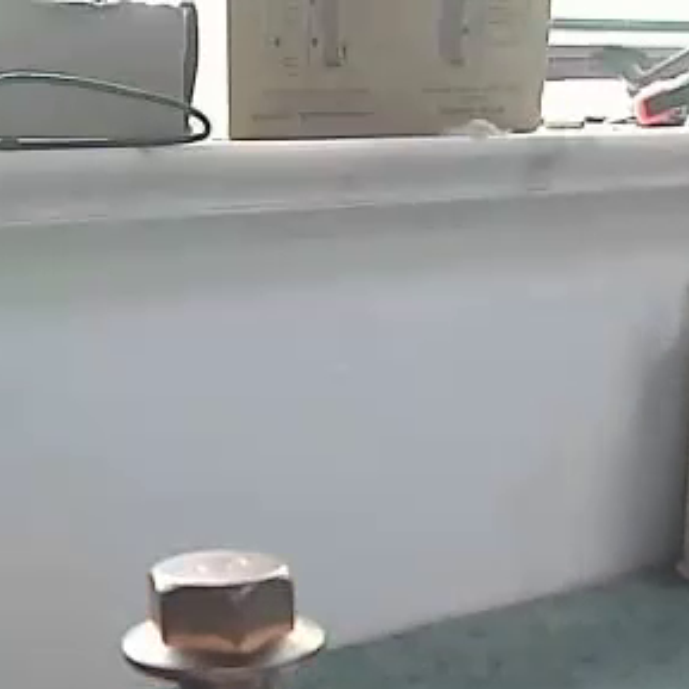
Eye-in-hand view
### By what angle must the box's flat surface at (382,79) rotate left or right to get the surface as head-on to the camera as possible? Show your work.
Normal (right, down, forward): (0.48, 0.15, -0.86)
Result: Turn it left by 31 degrees.

